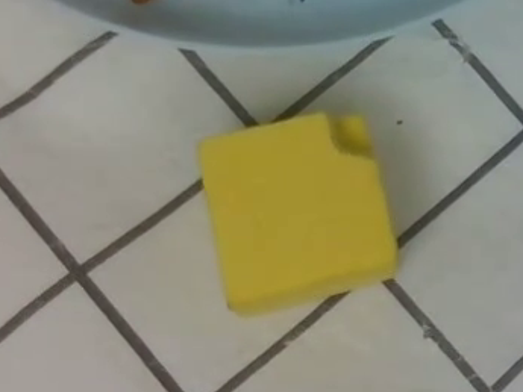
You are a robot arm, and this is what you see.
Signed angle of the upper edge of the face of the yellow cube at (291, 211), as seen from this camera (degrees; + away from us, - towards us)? 7
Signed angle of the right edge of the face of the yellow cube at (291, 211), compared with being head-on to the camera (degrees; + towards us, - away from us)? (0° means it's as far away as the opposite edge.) 3
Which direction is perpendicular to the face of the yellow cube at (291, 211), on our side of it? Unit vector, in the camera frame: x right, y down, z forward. [-0.07, -0.13, -0.99]
